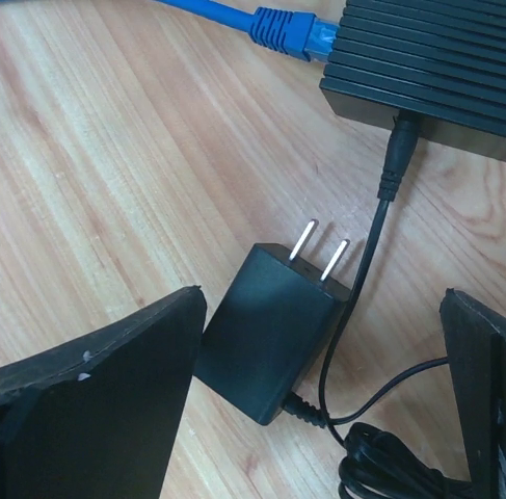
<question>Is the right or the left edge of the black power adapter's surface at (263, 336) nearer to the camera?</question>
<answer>Right.</answer>
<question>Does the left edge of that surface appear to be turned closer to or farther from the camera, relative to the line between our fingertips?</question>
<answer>Farther.</answer>
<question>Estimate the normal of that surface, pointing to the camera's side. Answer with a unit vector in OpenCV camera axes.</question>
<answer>[-0.38, 0.00, -0.92]</answer>
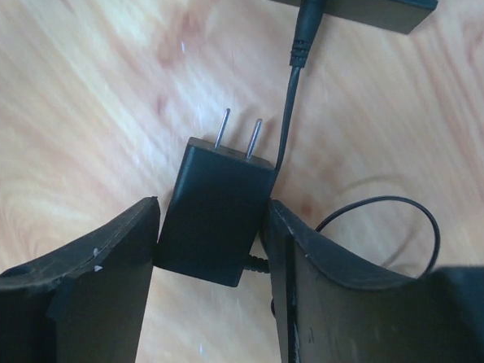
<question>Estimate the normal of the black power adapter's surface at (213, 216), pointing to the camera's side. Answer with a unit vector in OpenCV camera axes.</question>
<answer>[0.00, 0.17, -0.99]</answer>
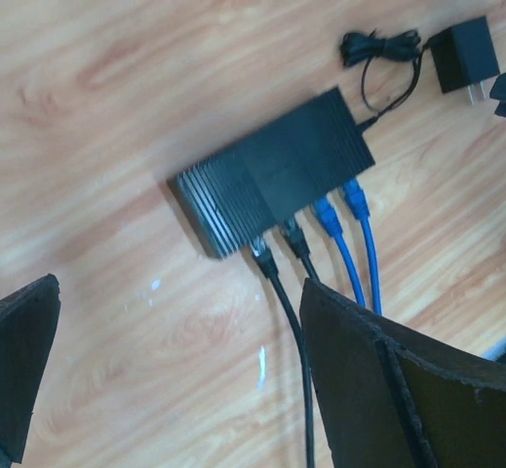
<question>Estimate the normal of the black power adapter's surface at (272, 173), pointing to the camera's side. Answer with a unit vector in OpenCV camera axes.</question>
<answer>[0.35, 0.02, -0.94]</answer>
